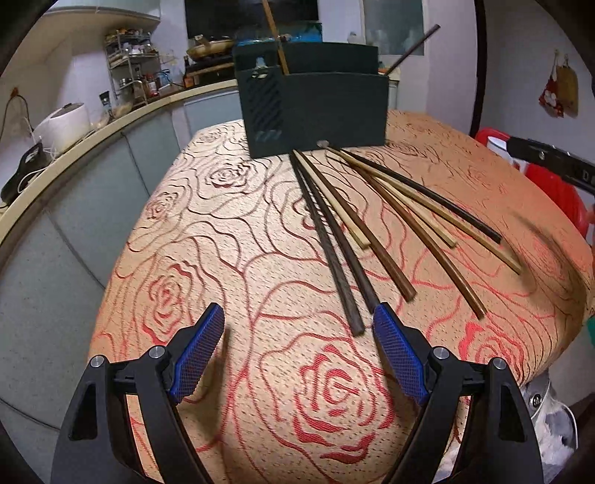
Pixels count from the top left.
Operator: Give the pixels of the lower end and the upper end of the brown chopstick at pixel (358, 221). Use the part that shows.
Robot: (413, 299) and (296, 148)
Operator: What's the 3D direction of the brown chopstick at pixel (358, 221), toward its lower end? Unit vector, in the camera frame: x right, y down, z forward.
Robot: (0.28, 0.64, -0.71)
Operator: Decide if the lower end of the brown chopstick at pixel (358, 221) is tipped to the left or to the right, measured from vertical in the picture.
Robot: Right.
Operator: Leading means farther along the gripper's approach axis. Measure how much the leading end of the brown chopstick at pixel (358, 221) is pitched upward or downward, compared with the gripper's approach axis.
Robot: Up by 28°.
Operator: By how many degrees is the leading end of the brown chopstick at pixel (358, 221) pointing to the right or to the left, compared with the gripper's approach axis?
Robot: Left by 18°.
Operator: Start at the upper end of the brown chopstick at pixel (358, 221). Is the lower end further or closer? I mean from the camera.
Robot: Closer.
